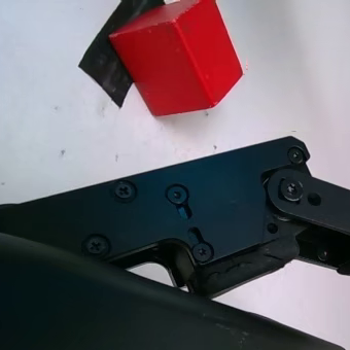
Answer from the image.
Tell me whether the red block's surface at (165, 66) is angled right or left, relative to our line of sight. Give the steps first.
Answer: Normal (right, down, forward): x=-0.47, y=0.63, z=-0.62
Result: left
